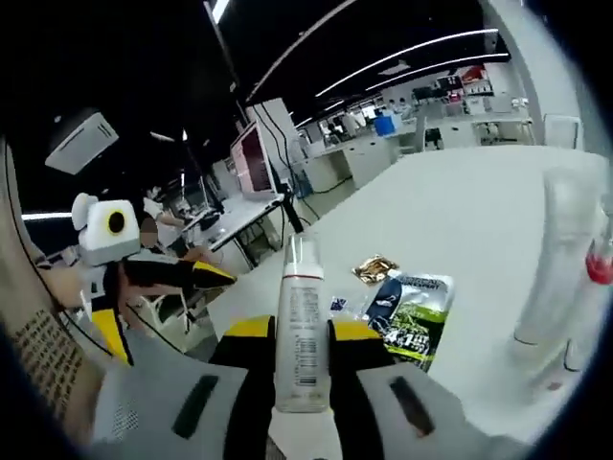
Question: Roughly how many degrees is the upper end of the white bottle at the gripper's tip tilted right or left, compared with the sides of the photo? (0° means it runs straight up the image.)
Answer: left by 2 degrees

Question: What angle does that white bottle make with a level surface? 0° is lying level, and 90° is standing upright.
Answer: 18 degrees

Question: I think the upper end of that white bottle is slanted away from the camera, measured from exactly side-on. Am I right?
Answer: yes

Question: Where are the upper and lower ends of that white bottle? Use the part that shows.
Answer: column 300, row 235 and column 305, row 412

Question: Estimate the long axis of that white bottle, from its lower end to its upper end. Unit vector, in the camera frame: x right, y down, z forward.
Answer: (-0.04, -0.66, 0.75)

